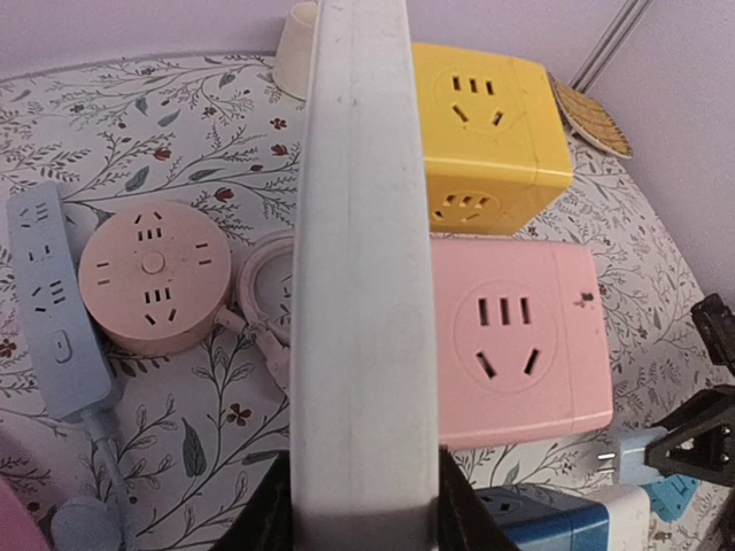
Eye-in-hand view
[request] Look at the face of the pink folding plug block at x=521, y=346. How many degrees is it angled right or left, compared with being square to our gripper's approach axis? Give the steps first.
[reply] Normal (right, down, forward): x=0.06, y=-0.30, z=-0.95
Fingers: x=0.00, y=-0.44, z=0.90
Result: Right by 4 degrees
